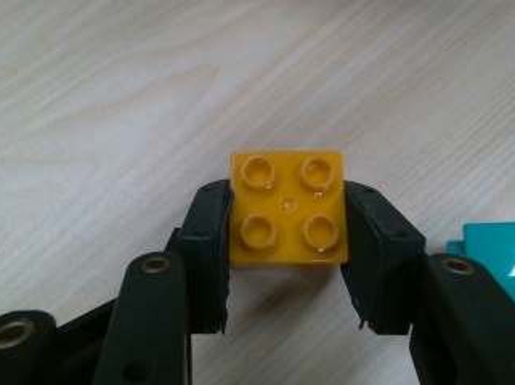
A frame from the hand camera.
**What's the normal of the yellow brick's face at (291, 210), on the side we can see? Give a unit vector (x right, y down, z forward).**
(0.01, -0.30, -0.95)

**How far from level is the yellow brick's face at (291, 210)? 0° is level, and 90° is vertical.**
1 degree.

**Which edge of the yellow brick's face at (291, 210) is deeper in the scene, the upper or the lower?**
Upper.

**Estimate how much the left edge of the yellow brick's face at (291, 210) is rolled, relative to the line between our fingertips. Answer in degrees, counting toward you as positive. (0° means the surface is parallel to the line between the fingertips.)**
0

